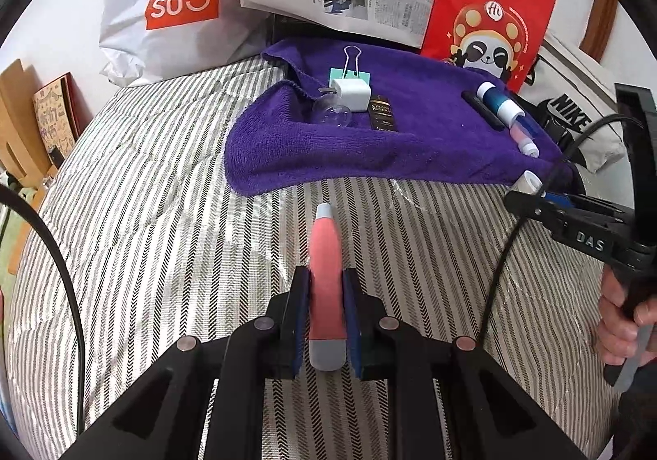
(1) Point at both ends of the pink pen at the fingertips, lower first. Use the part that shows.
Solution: 327,370 and 324,203
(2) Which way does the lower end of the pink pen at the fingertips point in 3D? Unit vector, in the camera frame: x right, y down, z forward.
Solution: [0.02, 0.88, -0.48]
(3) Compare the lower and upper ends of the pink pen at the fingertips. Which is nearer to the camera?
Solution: lower
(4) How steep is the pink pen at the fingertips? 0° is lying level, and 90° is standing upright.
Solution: 3°
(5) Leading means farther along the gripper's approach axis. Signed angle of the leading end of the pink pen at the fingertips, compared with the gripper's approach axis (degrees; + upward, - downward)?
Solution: 42
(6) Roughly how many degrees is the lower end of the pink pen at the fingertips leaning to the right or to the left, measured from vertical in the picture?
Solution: right by 1°
